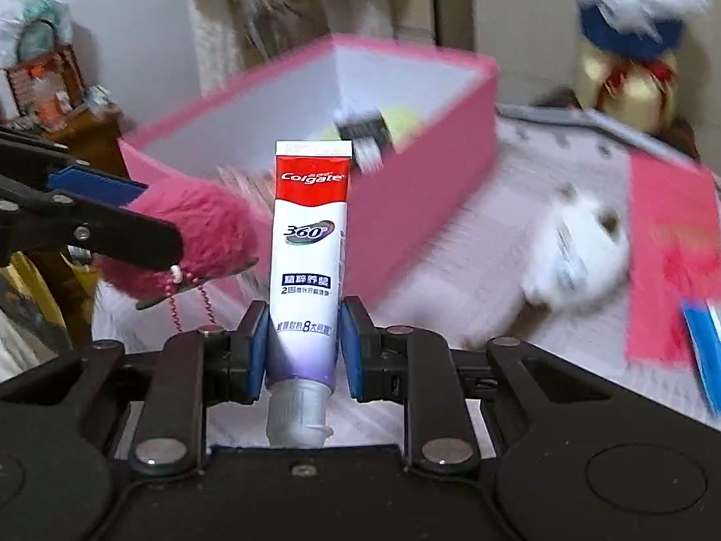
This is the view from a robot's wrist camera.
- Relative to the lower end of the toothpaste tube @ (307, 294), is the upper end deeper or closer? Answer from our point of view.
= deeper
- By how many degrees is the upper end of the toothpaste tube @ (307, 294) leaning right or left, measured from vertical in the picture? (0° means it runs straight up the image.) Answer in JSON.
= {"direction": "right", "degrees": 5}
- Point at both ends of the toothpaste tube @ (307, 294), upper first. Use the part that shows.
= (319, 139) and (294, 448)
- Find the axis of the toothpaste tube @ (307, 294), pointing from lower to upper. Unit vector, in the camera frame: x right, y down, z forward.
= [0.03, -0.93, 0.36]
